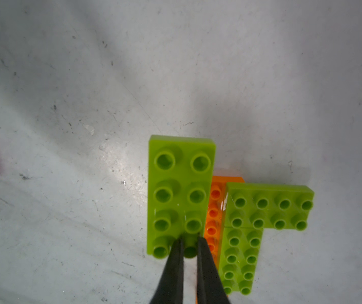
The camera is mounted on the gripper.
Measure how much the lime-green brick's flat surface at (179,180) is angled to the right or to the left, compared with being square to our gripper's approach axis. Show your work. Normal (right, down, forward): (0.04, 0.27, -0.96)
Fingers: (0.06, -0.44, 0.89)
Result: Right by 6°.
